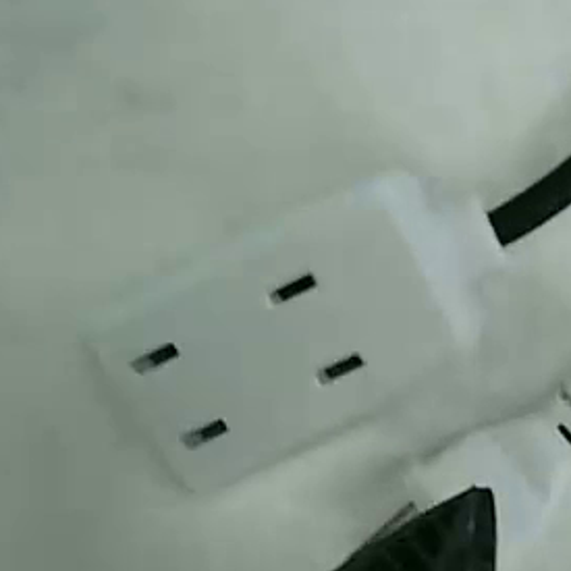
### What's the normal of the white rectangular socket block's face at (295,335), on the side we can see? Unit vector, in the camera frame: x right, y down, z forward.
x=-0.32, y=0.22, z=-0.92

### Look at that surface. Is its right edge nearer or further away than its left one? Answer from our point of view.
nearer

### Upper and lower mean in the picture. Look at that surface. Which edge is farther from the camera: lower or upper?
lower

